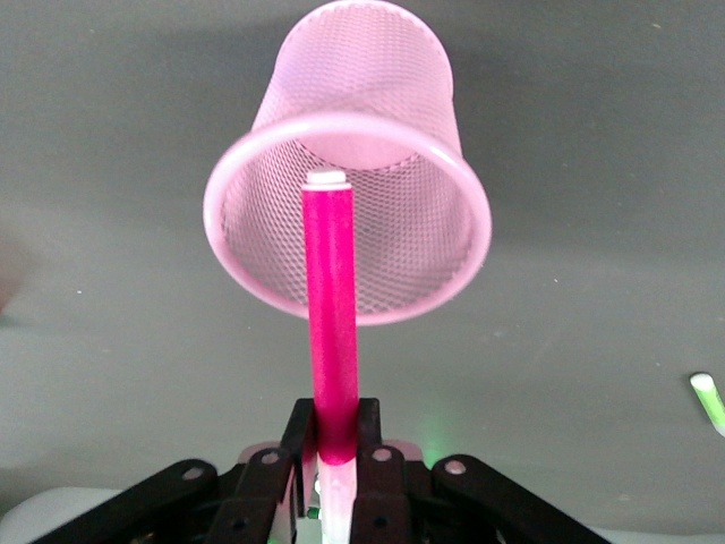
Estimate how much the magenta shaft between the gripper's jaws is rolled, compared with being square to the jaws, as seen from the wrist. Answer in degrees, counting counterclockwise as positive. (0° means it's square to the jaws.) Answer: 0
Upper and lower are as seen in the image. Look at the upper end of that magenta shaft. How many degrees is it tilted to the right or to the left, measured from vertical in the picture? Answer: to the left by 3°
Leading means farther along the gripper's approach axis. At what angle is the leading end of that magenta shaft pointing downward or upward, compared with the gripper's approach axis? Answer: downward by 74°
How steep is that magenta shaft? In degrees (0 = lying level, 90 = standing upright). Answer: 28°
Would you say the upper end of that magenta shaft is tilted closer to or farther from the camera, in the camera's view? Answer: closer to the camera
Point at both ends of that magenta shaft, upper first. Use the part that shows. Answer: (x=326, y=185) and (x=339, y=464)
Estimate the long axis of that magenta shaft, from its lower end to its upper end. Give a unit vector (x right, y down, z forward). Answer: (-0.02, -0.94, -0.35)
